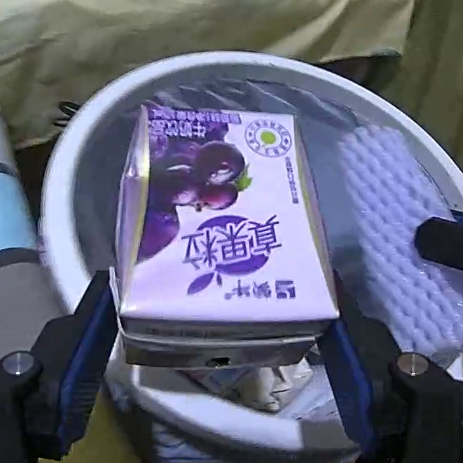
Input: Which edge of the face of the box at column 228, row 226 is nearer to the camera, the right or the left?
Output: Left
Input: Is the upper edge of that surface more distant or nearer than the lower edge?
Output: More distant
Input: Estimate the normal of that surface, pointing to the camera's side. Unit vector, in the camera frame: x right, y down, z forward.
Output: (0.16, -0.56, -0.82)
